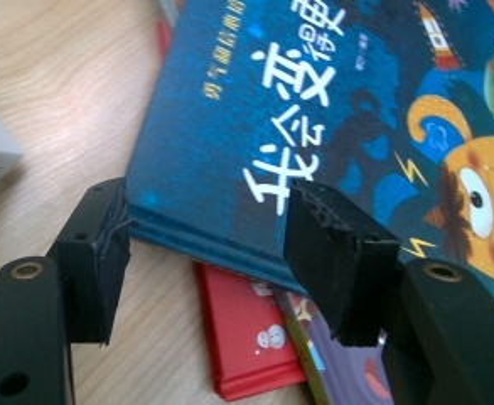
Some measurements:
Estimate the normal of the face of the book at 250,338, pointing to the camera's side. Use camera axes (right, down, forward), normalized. [0.47, -0.22, -0.85]
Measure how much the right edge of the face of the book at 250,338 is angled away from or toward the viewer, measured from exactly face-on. 29° away from the viewer.
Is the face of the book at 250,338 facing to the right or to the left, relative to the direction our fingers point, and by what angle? 20° to the right.
